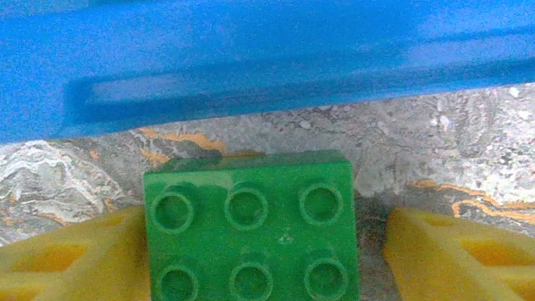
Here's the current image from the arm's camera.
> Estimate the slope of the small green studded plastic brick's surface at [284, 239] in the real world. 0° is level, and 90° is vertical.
4°.
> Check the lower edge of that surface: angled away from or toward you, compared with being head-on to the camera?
Away from me.
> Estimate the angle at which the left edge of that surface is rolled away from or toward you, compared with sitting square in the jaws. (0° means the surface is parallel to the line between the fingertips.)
Away from me by 1°.
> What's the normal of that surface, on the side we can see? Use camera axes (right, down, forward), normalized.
x=-0.04, y=0.11, z=-0.99
